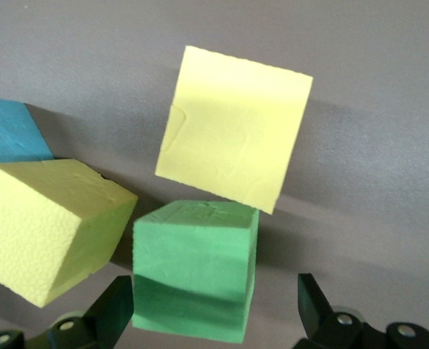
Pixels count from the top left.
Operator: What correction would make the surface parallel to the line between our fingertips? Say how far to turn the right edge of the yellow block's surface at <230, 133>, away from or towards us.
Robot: turn it away from us by 9°
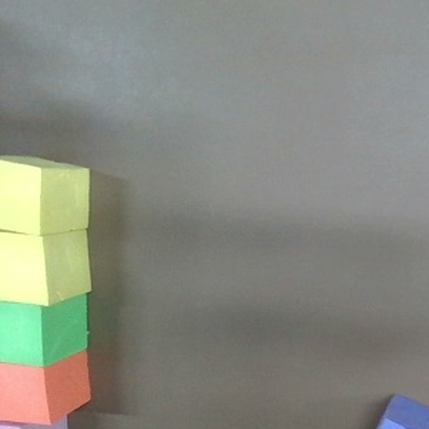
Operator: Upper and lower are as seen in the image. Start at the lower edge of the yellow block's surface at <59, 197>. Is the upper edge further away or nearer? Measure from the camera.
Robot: nearer
